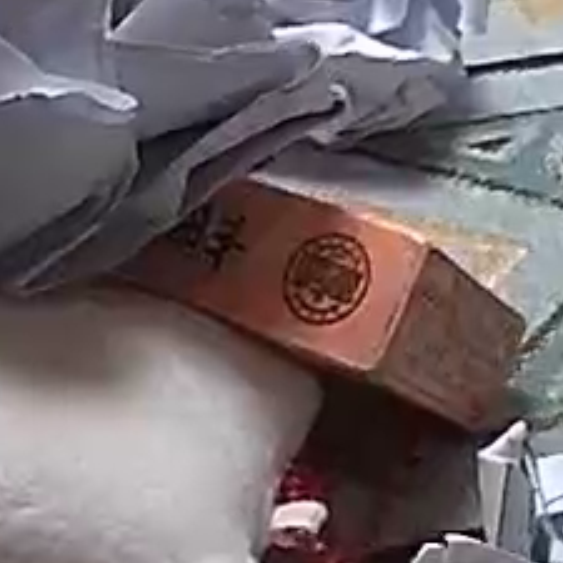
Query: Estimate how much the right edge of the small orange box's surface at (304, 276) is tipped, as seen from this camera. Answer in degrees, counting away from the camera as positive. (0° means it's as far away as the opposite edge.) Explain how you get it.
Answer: Normal (right, down, forward): (-0.42, -0.32, -0.85)
Result: -25
